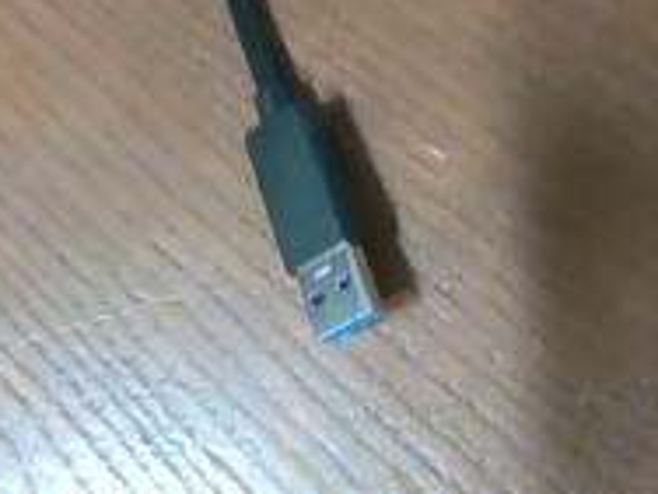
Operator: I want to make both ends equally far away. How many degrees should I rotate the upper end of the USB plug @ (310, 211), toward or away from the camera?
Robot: turn it toward the camera by 19 deg
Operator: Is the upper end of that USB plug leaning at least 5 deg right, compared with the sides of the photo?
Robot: no
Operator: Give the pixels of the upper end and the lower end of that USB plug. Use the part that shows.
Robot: (272, 93) and (350, 335)
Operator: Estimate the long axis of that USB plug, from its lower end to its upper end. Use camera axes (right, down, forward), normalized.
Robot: x=-0.31, y=-0.90, z=0.29
